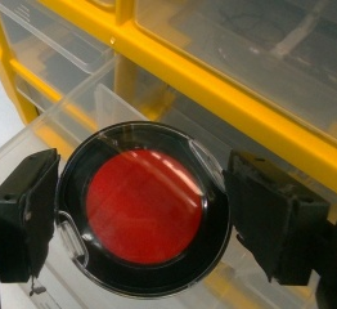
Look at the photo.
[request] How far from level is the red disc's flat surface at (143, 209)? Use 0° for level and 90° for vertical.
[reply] 6°
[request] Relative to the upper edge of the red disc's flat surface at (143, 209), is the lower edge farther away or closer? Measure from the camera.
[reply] closer
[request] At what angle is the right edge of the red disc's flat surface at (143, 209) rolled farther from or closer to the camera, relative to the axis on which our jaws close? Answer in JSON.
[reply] {"direction": "none", "degrees": 0}
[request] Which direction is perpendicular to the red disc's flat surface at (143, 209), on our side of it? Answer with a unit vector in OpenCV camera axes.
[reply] x=0.18, y=-0.38, z=-0.91
